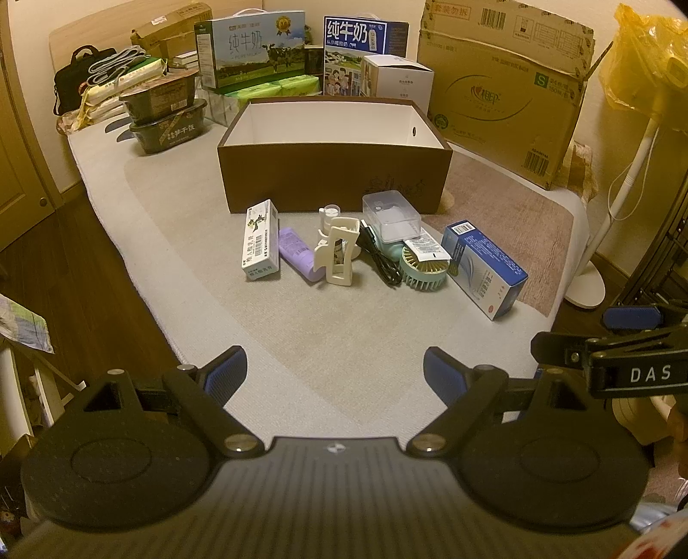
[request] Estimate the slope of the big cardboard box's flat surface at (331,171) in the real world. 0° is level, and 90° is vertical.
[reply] 89 deg.
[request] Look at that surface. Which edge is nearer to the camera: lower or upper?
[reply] Upper.
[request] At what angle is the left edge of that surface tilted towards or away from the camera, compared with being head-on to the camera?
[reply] 2 deg towards.
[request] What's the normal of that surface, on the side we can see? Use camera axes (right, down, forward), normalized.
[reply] (0.06, 0.76, -0.65)
